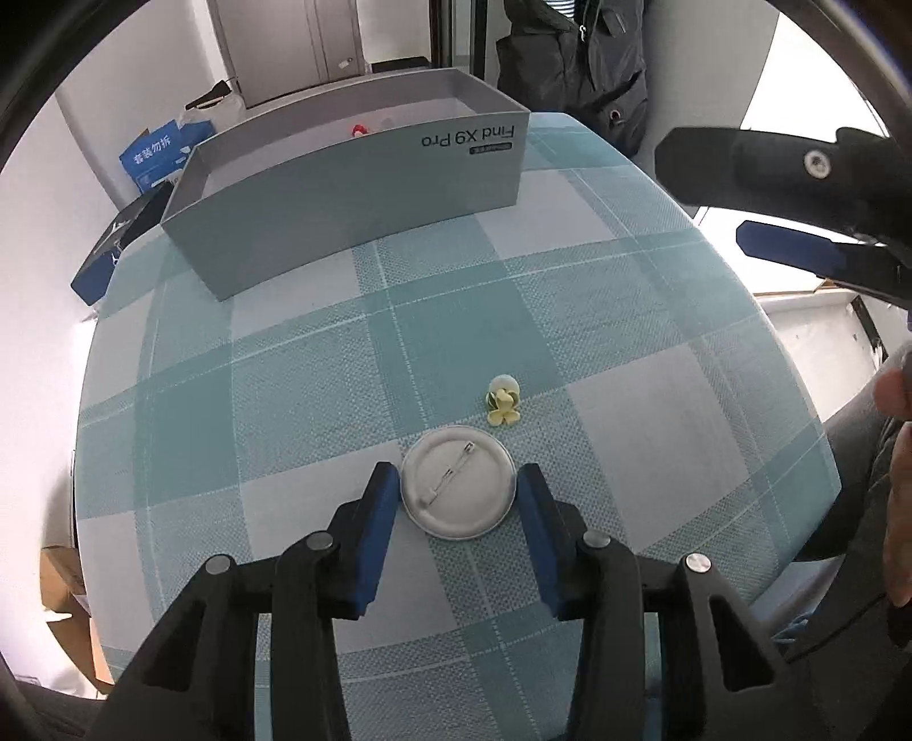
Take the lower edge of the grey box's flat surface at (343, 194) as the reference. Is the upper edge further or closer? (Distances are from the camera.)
Closer
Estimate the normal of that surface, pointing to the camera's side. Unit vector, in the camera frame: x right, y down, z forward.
(0.37, 0.84, -0.40)
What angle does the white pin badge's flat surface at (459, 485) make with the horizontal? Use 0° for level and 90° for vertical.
1°
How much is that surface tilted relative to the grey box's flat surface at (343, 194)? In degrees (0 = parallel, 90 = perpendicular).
89°
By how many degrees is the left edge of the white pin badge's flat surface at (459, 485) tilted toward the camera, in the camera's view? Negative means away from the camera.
1
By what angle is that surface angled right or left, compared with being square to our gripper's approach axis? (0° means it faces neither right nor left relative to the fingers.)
0°
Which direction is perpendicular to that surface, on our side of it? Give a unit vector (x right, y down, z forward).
(0.01, -0.42, -0.91)
